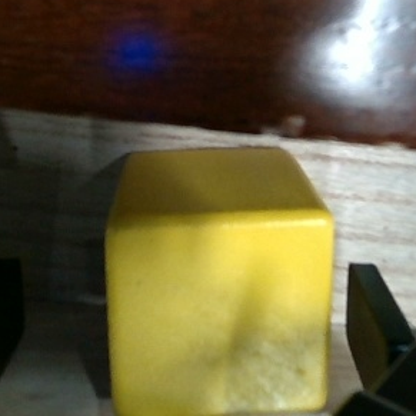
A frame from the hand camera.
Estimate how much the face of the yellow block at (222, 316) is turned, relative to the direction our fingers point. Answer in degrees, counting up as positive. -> -1
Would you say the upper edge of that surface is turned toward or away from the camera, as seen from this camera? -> Toward
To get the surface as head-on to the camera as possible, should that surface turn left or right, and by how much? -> Turn it left by 6°
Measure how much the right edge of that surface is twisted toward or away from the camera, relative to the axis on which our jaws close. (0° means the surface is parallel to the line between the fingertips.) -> Away by 5°
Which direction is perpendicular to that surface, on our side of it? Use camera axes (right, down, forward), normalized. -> (0.06, 0.37, -0.93)
